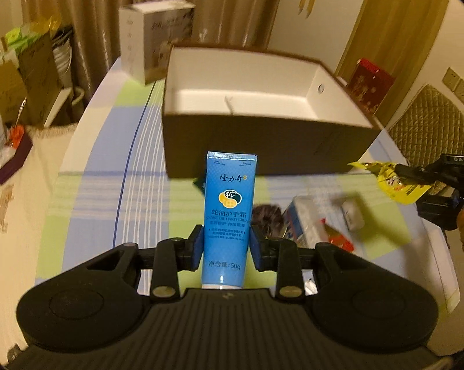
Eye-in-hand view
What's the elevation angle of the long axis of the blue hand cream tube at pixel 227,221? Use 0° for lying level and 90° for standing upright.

38 degrees

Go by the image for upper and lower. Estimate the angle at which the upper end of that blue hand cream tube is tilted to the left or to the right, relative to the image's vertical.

6 degrees right

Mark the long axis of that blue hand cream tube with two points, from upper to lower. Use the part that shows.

233,152 and 220,289

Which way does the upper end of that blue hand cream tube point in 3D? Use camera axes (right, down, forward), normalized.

x=0.10, y=-0.99, z=-0.06

